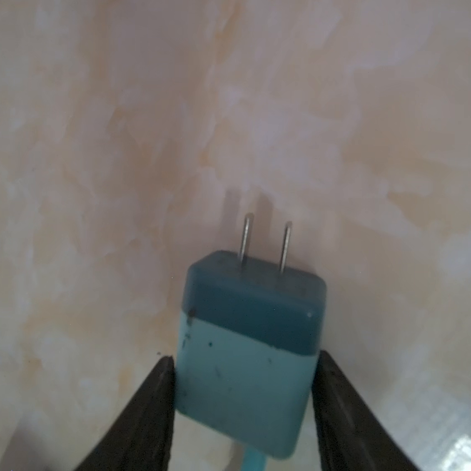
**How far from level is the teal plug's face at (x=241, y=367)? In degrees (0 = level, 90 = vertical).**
6°

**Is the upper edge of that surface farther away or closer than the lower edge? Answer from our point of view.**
closer

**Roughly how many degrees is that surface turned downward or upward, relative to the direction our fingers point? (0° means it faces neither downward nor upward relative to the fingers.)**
22° upward

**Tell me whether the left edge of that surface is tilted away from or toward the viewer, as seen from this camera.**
away from the viewer

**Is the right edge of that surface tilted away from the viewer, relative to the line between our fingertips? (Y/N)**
N

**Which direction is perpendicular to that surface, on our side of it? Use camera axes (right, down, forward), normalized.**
(-0.24, 0.17, -0.95)

